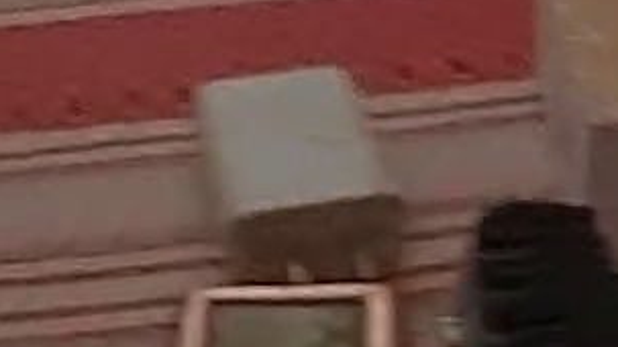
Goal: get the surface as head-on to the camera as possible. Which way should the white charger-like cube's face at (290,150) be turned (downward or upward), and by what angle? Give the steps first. Normal (right, down, forward): x=-0.02, y=-0.78, z=-0.62
Result: turn it 53° downward
